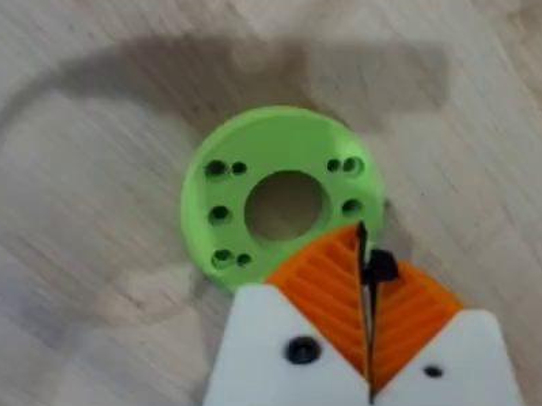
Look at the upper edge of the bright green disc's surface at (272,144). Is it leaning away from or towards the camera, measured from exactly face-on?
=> towards
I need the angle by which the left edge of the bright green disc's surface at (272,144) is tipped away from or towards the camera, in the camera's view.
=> 7° towards
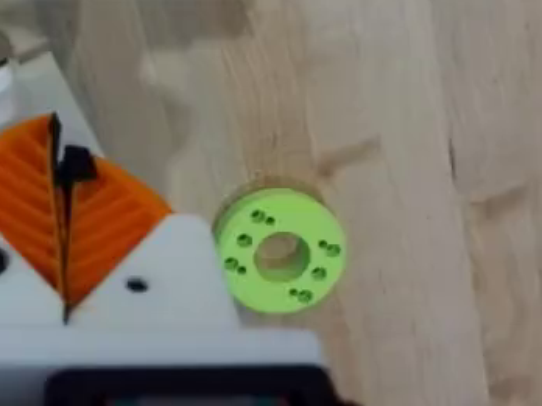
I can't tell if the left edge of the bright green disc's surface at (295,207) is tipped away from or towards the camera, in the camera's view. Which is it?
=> towards
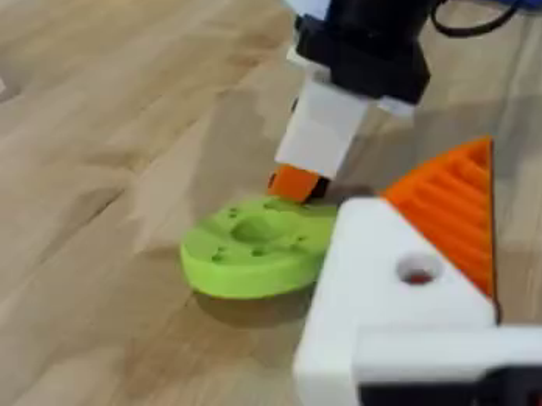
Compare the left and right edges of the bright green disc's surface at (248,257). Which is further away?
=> left
